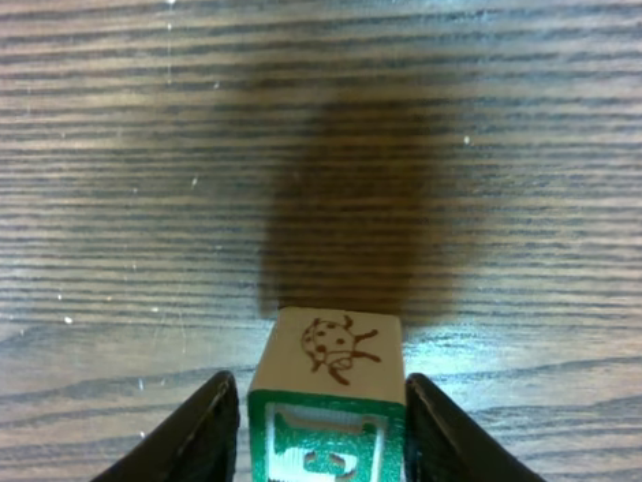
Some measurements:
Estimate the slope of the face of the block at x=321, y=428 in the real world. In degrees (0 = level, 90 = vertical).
5 deg.
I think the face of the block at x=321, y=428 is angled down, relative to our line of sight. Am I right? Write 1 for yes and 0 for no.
1
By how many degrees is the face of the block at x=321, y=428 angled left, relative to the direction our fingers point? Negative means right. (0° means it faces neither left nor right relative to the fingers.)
6
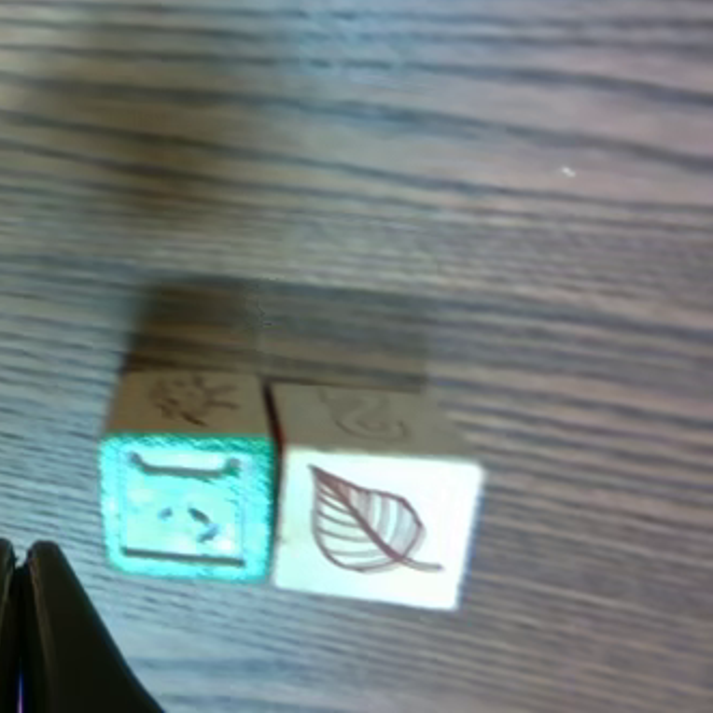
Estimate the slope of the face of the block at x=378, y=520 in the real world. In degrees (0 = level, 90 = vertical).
0 deg.
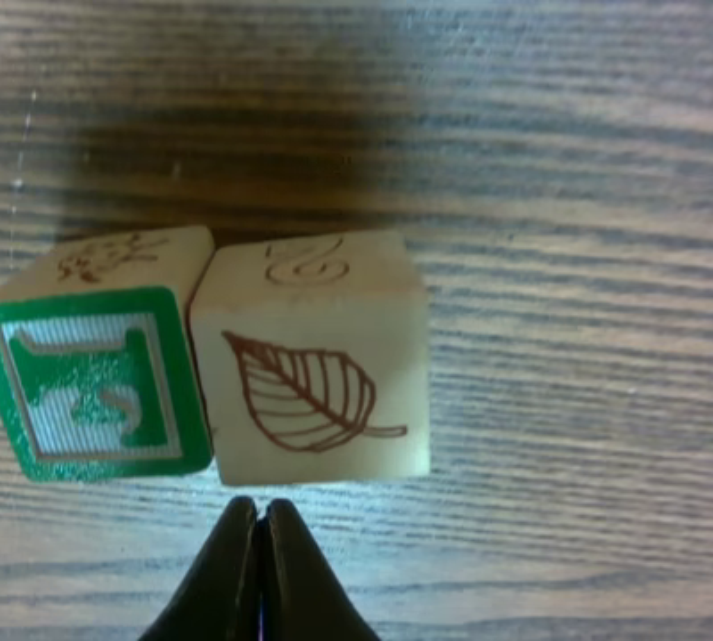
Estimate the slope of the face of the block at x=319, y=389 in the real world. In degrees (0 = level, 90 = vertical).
1 deg.
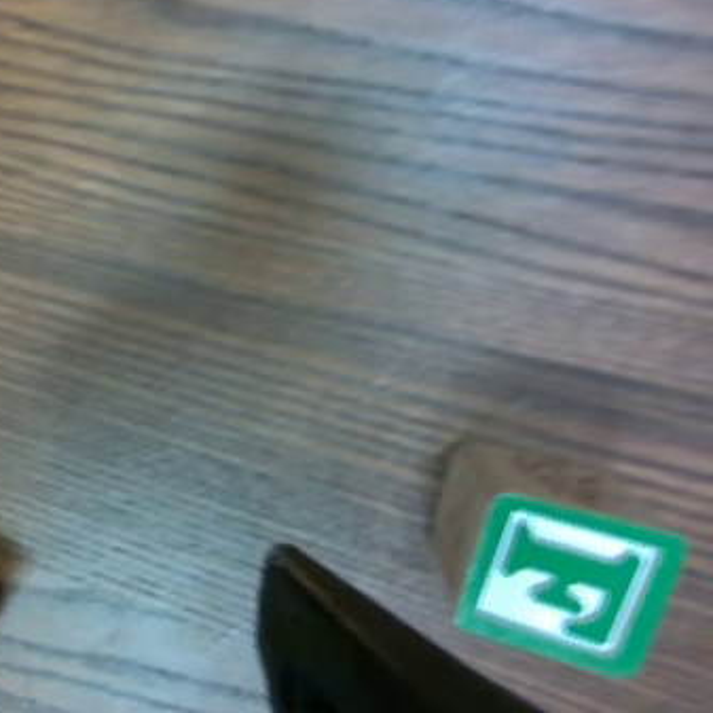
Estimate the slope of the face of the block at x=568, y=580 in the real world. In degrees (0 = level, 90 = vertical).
1 deg.
